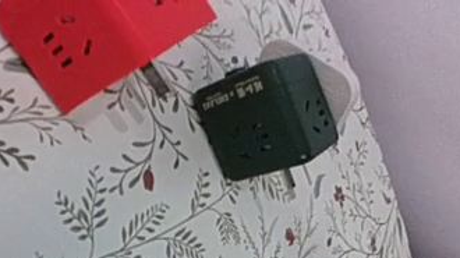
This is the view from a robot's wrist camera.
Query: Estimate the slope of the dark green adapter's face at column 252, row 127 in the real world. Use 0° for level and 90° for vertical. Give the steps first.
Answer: Normal (right, down, forward): x=-0.44, y=0.30, z=-0.84
Up: x=0.77, y=-0.30, z=-0.56
Result: 88 degrees
